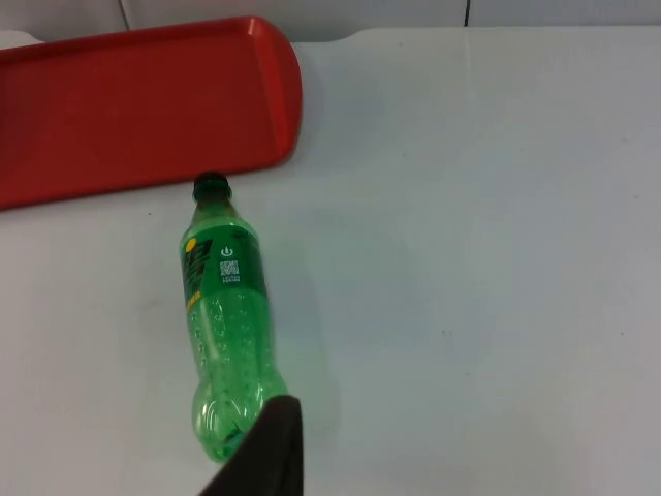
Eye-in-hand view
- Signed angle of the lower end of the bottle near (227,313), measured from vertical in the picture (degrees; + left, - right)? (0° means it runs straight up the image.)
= -5
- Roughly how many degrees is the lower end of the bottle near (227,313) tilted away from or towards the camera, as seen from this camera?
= towards by 34°
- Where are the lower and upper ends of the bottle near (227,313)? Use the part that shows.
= (239,459) and (214,172)
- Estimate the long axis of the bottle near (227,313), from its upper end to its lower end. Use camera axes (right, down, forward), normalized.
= [0.17, 0.78, -0.60]
